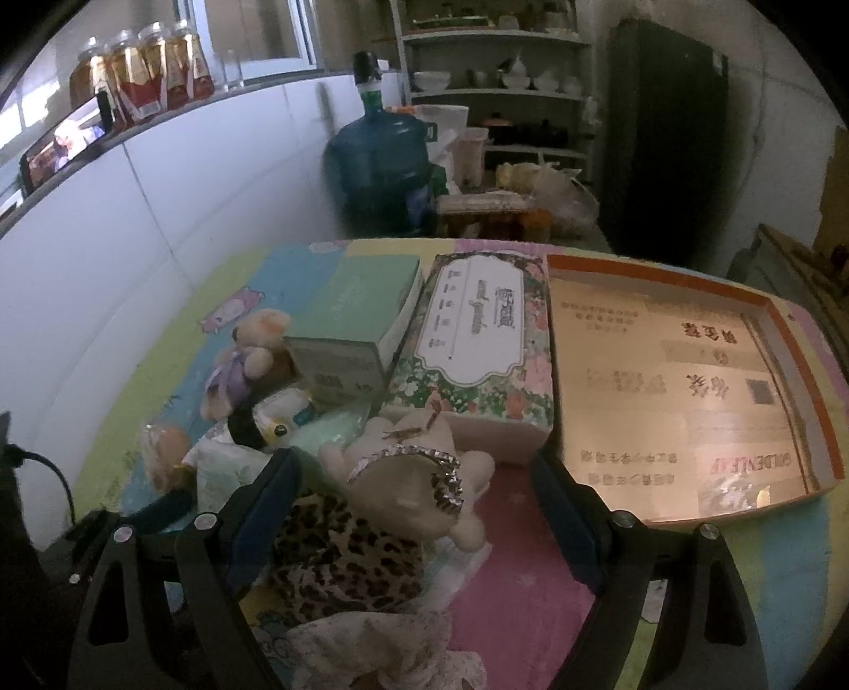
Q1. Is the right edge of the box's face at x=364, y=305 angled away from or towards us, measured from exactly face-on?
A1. towards

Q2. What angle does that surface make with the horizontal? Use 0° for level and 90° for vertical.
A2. 1 degree

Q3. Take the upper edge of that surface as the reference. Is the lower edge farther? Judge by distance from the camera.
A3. no

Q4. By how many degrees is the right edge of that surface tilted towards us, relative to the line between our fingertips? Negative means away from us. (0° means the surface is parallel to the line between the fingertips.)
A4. 8

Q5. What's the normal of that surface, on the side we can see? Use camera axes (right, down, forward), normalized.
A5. [-0.12, -0.69, -0.71]

